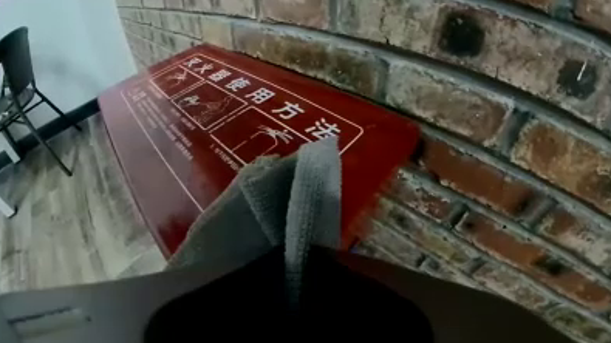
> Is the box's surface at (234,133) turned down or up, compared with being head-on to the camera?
up
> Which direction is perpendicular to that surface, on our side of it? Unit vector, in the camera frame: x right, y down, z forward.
(-0.05, -0.62, -0.78)
